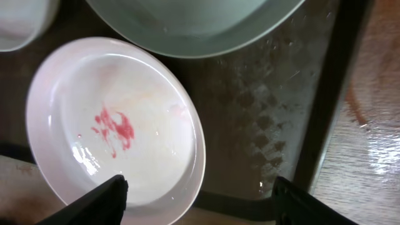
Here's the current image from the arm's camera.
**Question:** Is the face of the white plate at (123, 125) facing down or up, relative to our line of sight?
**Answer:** down

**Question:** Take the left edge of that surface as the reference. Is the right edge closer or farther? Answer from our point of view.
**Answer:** closer

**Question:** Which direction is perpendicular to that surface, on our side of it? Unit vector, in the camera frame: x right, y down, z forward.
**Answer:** (-0.24, 0.28, -0.93)

